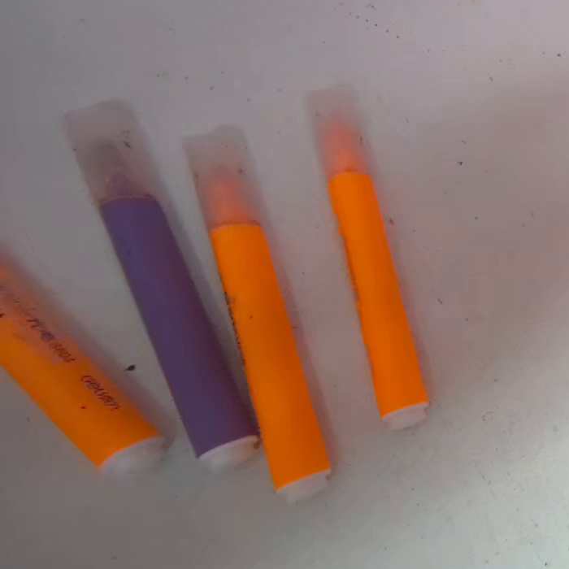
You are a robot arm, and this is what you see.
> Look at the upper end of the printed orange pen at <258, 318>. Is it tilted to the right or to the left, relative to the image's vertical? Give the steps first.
Ends: upper <209, 129>; lower <306, 498>
Result: left
